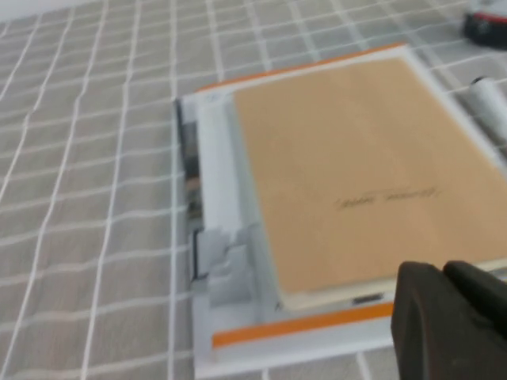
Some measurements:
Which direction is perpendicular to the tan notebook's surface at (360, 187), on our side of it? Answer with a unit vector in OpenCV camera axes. (-0.16, -0.75, -0.64)
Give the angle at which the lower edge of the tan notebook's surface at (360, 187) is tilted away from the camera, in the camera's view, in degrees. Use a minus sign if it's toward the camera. -49
